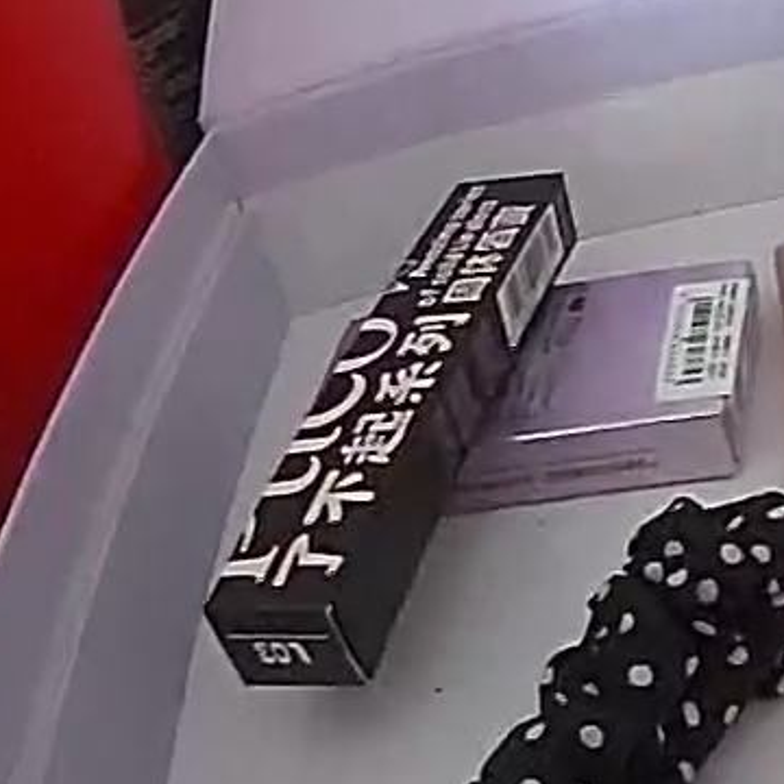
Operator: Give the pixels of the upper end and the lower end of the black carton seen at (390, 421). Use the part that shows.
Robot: (533, 160) and (272, 694)
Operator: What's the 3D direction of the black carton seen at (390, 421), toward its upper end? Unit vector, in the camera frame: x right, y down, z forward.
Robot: x=0.34, y=-0.65, z=0.68
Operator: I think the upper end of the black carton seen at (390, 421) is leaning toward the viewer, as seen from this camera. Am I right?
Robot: No
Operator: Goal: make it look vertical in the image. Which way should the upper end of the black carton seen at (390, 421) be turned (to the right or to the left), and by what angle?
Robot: Turn it 26 degrees left
